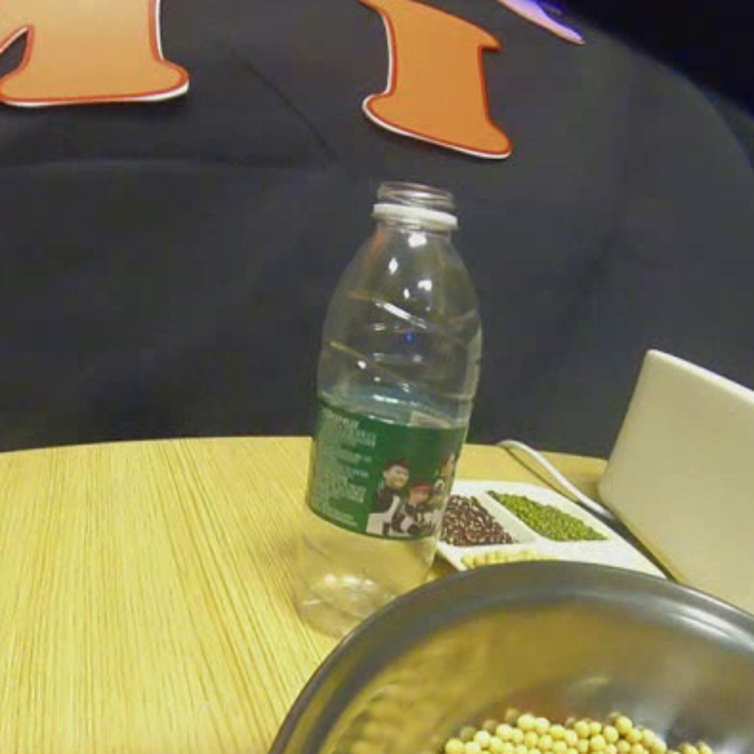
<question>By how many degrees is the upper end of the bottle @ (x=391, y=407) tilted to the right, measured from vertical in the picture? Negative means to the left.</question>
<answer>9</answer>
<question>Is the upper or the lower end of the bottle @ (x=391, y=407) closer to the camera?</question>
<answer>upper</answer>
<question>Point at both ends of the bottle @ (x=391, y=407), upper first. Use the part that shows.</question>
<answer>(x=412, y=183) and (x=342, y=636)</answer>
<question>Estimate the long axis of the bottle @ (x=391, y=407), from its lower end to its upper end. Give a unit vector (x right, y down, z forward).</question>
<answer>(0.15, -0.99, -0.08)</answer>
